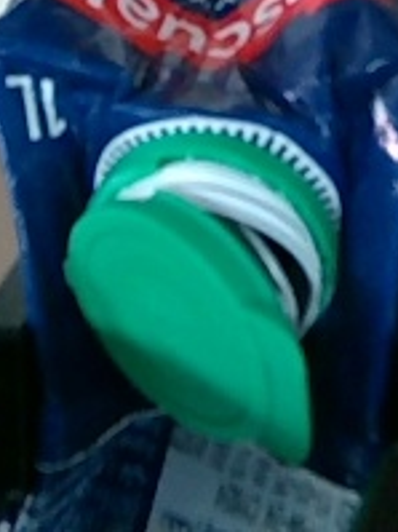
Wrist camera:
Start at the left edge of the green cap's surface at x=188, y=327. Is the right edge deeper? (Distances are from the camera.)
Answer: no
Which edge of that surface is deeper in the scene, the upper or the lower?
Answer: lower
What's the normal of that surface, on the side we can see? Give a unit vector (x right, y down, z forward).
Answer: (-0.44, 0.61, -0.66)
